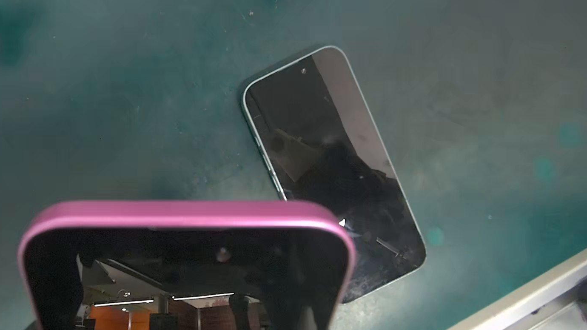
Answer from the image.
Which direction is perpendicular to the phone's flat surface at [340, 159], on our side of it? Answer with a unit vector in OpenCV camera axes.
[0.38, -0.03, -0.92]

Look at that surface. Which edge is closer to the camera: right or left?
the left edge

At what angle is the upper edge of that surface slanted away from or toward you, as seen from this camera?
3° away from me

